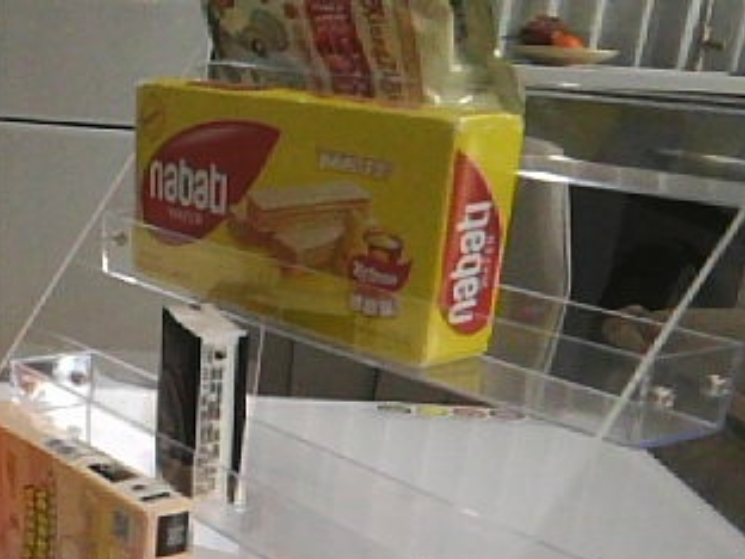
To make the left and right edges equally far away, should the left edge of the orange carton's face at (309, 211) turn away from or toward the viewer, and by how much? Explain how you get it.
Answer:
Normal (right, down, forward): x=-0.69, y=0.10, z=-0.72
Result: turn it 46 degrees toward the viewer
